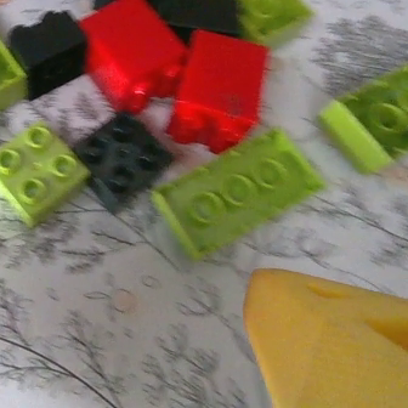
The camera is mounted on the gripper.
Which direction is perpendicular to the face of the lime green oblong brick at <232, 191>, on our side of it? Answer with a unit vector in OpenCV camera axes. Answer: [0.30, -0.23, -0.92]
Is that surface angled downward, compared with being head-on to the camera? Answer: No.
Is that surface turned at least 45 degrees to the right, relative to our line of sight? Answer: No.
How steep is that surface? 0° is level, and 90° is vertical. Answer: 3 degrees.
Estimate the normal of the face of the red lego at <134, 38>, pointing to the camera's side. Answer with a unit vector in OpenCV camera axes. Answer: [0.27, -0.25, -0.93]
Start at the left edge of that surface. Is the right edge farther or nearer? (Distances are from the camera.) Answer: Farther.
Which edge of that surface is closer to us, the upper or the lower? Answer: The lower edge.
